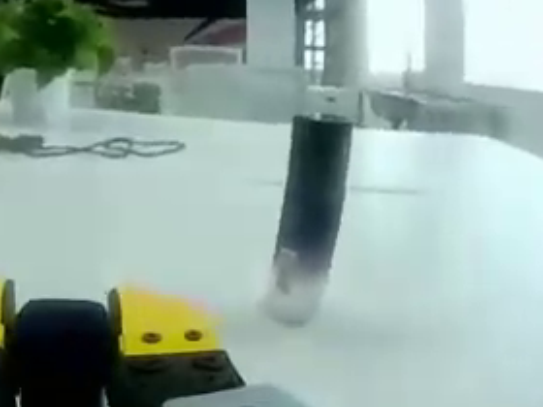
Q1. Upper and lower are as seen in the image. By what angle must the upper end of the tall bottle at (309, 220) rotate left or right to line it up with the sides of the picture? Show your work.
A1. Ends: upper (322, 116); lower (284, 322)
Result: turn it 10 deg left

